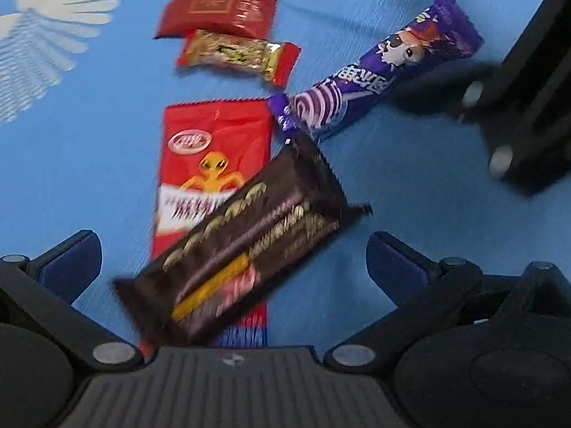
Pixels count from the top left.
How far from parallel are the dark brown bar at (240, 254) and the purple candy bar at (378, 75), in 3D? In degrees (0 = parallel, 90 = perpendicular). 23 degrees
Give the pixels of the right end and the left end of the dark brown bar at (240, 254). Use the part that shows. (337, 167) and (138, 335)
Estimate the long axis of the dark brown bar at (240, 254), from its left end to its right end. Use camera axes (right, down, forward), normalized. [0.74, -0.66, 0.12]
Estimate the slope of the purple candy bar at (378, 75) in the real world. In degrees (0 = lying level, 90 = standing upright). 13 degrees
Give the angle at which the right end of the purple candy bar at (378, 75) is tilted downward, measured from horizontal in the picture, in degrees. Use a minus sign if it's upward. -35
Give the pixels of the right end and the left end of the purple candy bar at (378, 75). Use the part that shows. (466, 13) and (288, 137)
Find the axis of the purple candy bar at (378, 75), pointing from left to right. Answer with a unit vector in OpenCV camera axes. [0.83, -0.51, -0.24]
